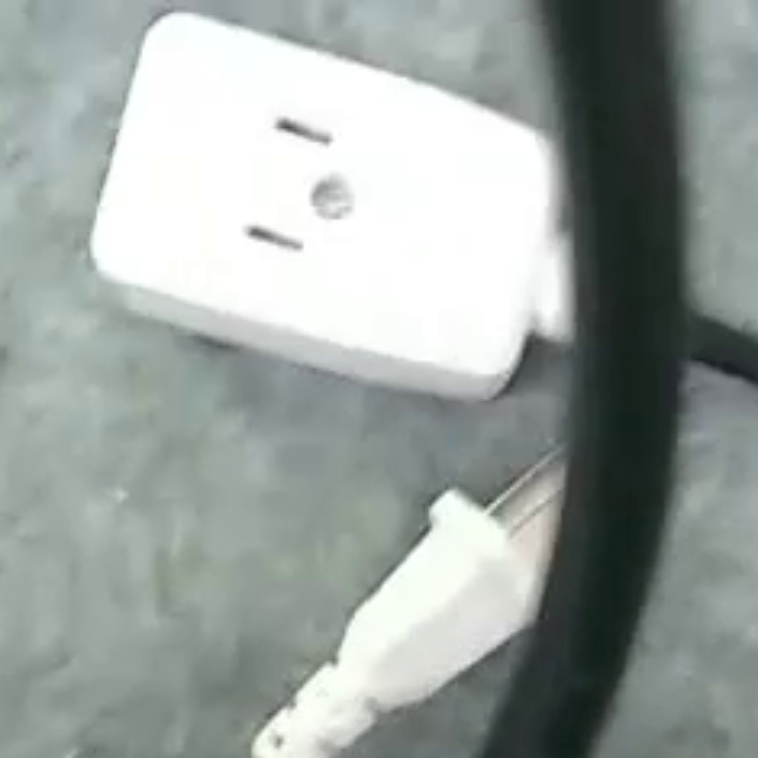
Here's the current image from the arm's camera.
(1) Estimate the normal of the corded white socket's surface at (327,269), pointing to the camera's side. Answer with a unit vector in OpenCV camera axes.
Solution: x=-0.02, y=-0.21, z=-0.98
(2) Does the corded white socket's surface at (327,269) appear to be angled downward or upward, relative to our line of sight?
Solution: Up.
